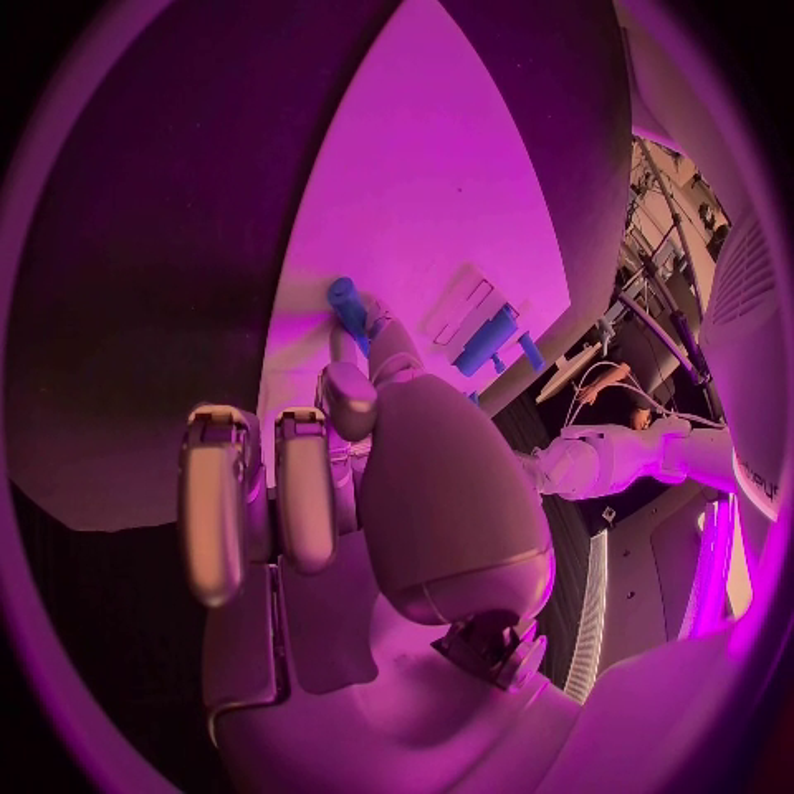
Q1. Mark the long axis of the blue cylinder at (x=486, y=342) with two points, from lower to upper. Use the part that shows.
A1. (x=459, y=371) and (x=514, y=312)

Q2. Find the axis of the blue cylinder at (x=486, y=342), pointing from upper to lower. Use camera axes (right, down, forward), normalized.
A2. x=-0.50, y=0.49, z=0.72

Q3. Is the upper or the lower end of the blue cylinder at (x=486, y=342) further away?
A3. the lower end

